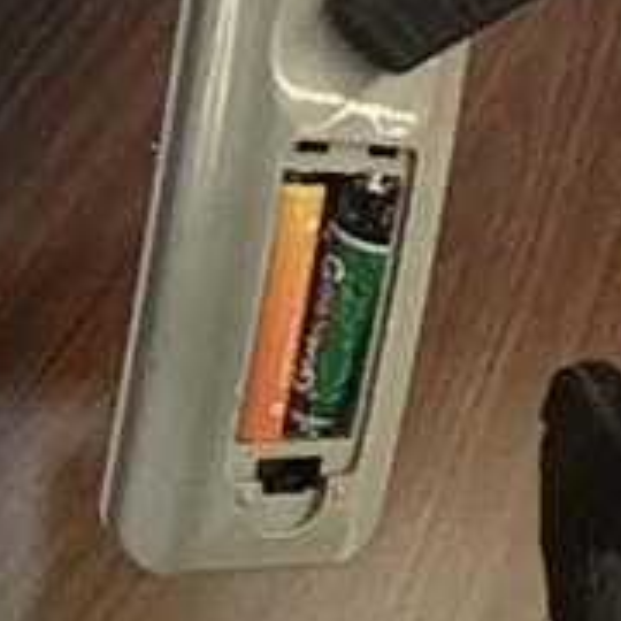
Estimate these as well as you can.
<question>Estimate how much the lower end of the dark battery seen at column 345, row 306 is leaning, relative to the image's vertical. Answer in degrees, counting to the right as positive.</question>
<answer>-12</answer>
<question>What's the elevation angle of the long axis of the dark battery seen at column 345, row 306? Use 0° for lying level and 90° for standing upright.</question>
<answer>41°.</answer>
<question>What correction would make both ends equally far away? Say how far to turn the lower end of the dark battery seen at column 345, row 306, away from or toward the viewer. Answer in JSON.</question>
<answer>{"turn": "toward", "degrees": 15}</answer>
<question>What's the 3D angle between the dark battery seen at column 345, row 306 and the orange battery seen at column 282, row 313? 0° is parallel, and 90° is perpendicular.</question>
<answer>1°.</answer>
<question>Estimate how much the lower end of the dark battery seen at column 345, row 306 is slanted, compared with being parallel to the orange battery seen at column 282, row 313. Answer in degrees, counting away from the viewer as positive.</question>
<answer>1</answer>
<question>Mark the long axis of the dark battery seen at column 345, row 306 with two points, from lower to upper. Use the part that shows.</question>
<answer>column 316, row 439 and column 371, row 173</answer>
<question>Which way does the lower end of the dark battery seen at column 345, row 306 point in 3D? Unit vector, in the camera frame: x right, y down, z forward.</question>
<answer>(-0.18, 0.95, 0.26)</answer>
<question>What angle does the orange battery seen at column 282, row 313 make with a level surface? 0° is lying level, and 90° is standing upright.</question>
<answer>40°.</answer>
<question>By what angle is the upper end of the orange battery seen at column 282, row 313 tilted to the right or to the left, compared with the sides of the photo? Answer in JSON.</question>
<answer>{"direction": "right", "degrees": 11}</answer>
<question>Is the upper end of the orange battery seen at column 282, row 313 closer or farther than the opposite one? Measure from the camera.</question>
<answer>Closer.</answer>
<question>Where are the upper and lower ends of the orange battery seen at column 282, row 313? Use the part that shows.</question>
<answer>column 305, row 182 and column 256, row 445</answer>
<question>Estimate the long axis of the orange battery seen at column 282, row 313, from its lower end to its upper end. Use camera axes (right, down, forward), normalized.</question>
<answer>(0.17, -0.95, -0.25)</answer>
